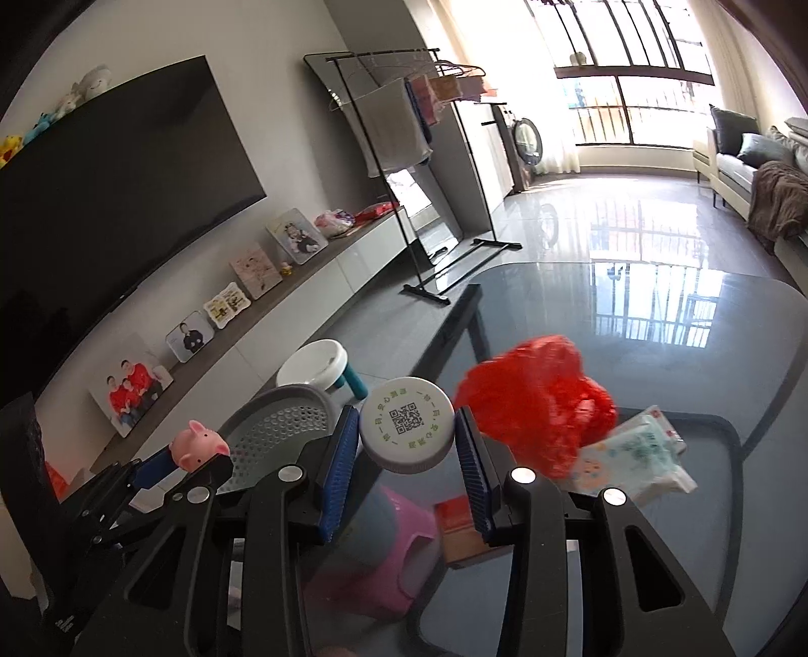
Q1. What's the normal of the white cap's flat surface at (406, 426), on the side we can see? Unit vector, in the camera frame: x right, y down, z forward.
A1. [-0.01, -0.66, -0.75]

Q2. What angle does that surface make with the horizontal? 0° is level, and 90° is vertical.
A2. 25°

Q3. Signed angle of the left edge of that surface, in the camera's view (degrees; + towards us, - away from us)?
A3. 0

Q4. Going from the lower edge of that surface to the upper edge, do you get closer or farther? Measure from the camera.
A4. farther

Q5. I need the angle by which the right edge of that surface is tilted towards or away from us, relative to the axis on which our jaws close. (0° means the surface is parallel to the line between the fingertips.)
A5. 1° towards

